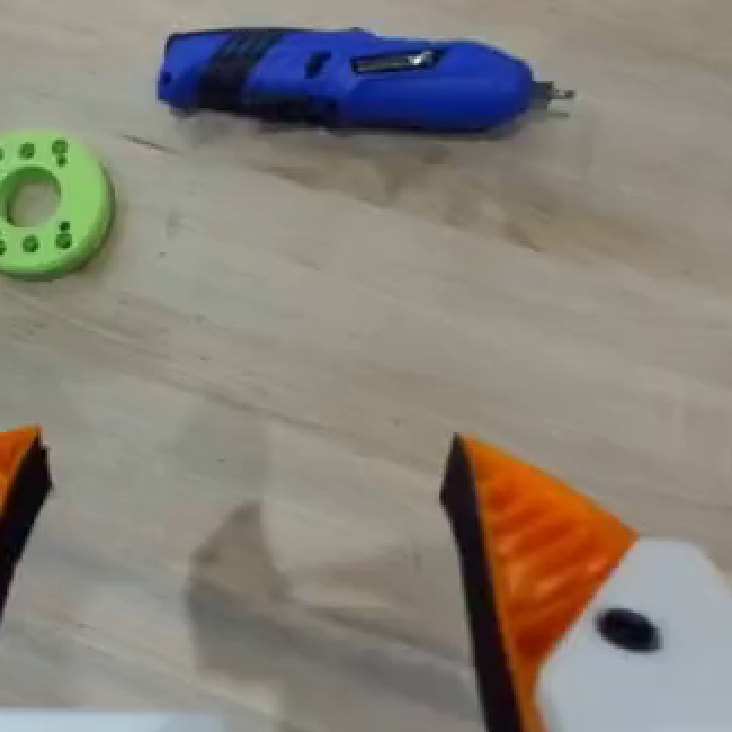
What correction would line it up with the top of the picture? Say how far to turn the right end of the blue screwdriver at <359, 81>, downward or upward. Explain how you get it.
Ends: right <573, 93>; left <158, 69>
Result: Turn it upward by 3°
